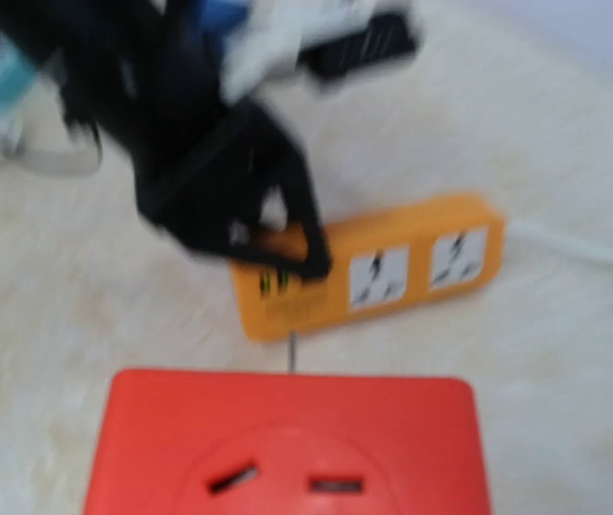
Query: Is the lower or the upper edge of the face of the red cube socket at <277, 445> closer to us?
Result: Lower
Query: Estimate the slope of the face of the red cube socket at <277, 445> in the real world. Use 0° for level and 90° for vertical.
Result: 5°
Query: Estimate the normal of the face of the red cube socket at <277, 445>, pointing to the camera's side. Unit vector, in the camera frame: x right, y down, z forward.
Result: [0.02, -0.69, -0.72]
